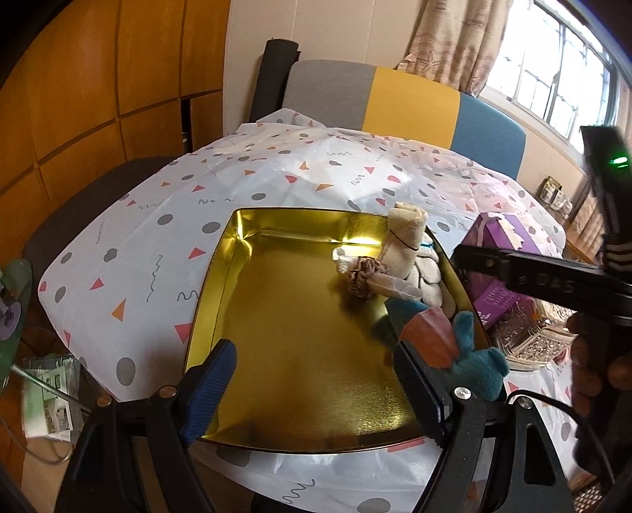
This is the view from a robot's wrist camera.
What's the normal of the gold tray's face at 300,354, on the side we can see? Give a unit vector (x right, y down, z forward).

(0.10, -0.74, -0.67)

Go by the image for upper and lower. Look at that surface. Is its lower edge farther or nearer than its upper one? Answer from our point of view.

nearer

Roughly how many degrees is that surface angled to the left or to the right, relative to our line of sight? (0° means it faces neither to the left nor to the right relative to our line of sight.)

to the right by 3°

